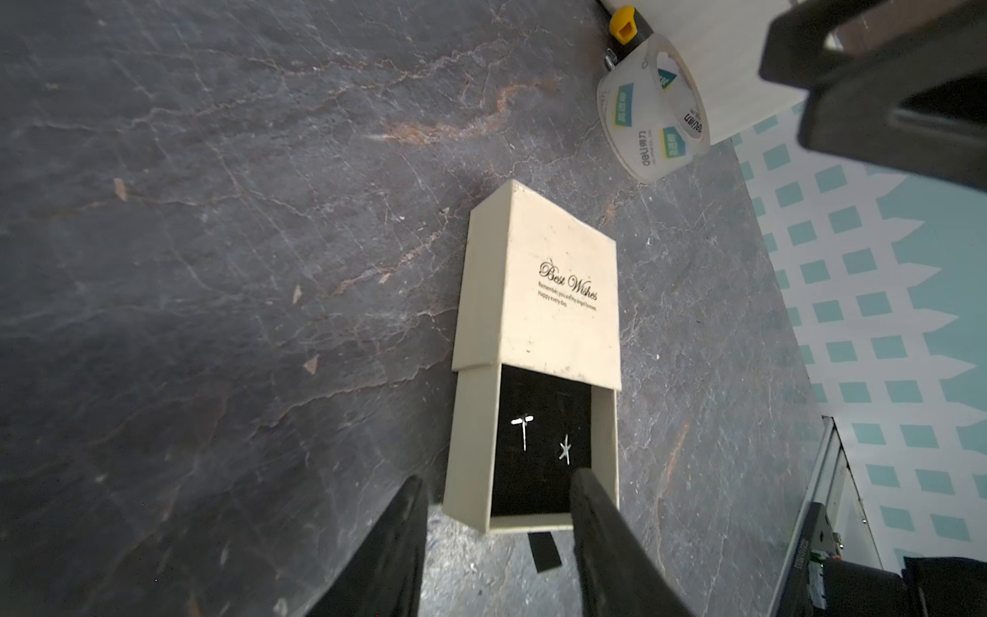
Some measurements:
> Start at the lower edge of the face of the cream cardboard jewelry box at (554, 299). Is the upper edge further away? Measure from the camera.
Yep.
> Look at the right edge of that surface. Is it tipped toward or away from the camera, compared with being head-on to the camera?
Away.
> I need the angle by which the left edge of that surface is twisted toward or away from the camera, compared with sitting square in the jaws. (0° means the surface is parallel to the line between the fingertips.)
Toward by 37 degrees.
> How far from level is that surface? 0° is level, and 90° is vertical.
1 degree.
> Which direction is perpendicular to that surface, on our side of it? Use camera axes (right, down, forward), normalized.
(0.59, -0.20, -0.78)
